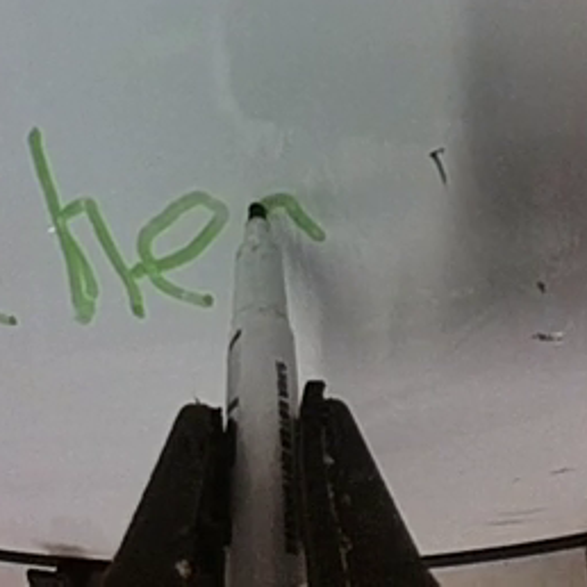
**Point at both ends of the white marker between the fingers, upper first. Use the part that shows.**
(x=259, y=205) and (x=268, y=586)

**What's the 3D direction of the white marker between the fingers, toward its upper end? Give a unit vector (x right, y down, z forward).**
x=-0.05, y=-0.46, z=0.89

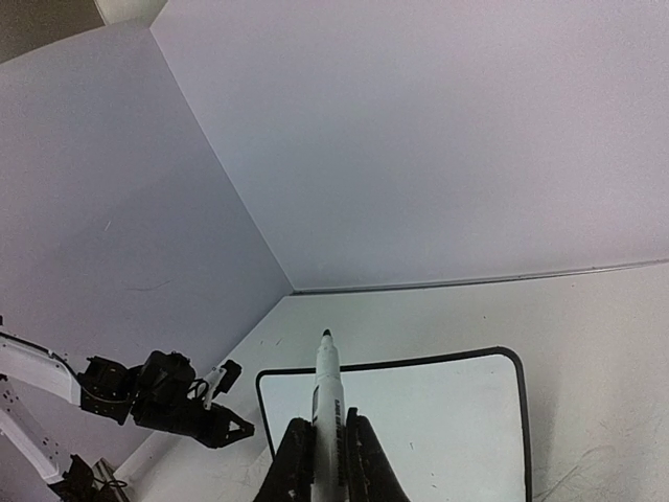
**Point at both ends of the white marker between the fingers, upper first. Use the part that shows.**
(x=328, y=329) and (x=329, y=501)

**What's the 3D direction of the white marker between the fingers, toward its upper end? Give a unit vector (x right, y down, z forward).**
x=-0.02, y=-0.26, z=0.96

